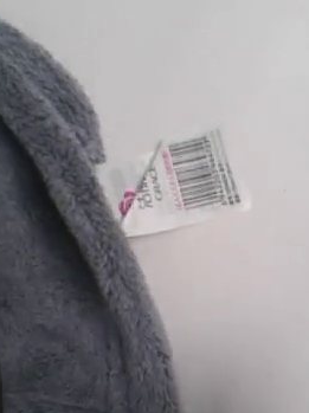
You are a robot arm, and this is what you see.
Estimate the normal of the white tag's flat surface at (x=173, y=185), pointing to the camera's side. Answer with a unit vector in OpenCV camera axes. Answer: (-0.22, -0.22, -0.95)
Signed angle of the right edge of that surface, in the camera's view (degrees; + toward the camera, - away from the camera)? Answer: 11
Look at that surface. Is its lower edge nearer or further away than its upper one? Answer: nearer
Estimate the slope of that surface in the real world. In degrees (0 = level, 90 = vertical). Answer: 1 deg
